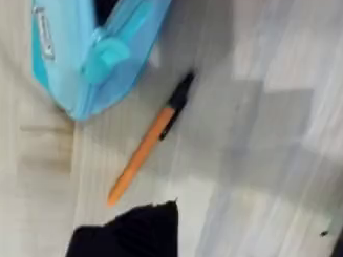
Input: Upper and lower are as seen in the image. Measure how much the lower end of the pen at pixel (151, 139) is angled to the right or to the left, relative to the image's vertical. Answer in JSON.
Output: {"direction": "left", "degrees": 34}
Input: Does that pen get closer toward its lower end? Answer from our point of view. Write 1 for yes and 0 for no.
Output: 0
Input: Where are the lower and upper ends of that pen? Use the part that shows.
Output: (108, 204) and (195, 73)
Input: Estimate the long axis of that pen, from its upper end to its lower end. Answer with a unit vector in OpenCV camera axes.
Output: [-0.55, 0.80, 0.24]
